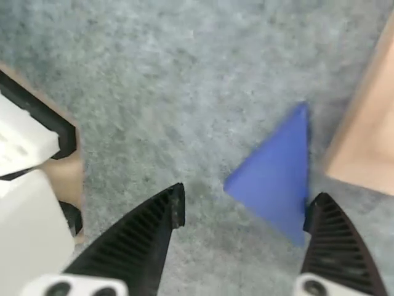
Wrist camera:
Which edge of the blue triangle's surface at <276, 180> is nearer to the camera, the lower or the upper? The upper edge
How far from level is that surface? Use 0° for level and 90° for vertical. 3 deg
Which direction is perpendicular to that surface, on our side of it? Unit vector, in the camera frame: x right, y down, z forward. (-0.18, 0.43, -0.89)
